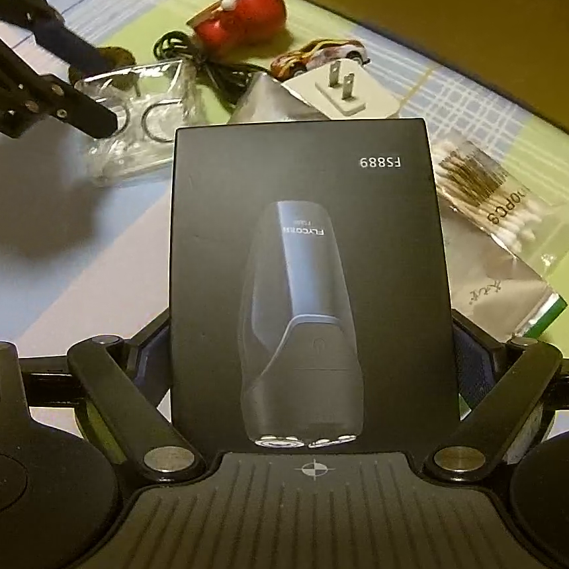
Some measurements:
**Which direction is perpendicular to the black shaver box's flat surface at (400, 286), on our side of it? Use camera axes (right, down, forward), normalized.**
x=-0.04, y=-0.18, z=-0.98

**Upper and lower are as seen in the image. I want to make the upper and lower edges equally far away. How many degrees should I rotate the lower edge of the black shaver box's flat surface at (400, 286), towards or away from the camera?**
turn it 10 degrees away from the camera

